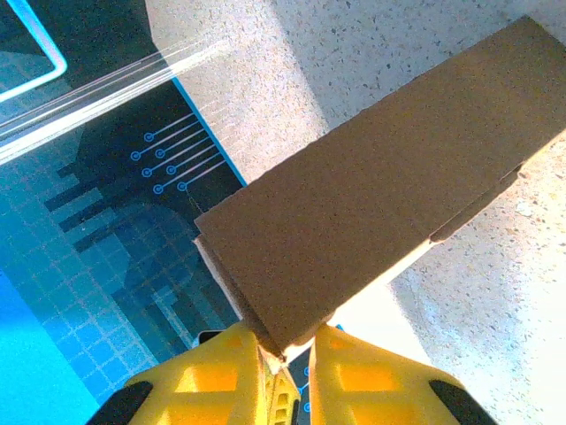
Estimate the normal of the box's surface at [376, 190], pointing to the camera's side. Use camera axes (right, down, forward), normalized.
[0.01, -0.37, -0.93]
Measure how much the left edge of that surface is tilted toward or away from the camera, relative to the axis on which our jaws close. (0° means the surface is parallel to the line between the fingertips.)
2° toward
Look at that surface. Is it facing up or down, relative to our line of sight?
up
